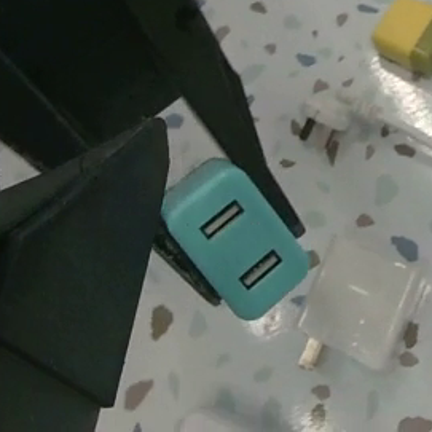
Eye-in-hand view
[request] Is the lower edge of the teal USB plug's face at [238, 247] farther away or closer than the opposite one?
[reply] farther away
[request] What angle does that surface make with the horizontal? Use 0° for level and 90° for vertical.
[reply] 41°
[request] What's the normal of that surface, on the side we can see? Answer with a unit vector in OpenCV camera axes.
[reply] (0.17, 0.19, -0.97)
